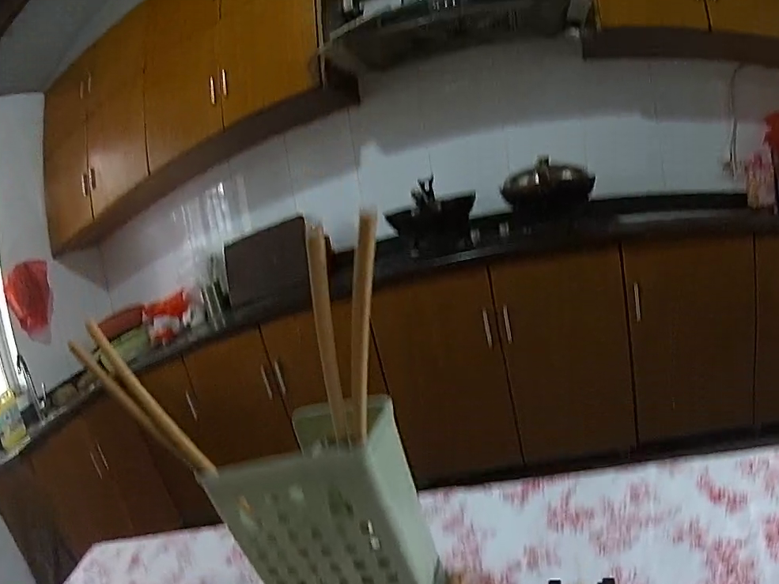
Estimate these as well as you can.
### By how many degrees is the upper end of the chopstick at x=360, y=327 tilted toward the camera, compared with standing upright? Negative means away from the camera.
27

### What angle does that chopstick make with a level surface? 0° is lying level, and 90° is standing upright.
60 degrees

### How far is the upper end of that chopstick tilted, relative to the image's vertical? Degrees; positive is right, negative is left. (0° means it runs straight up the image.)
2

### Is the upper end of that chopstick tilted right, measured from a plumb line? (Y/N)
Y

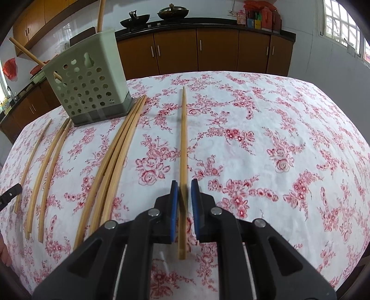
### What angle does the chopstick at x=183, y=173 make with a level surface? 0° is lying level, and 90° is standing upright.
0 degrees

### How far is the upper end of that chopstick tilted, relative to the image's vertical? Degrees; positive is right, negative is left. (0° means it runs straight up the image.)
1

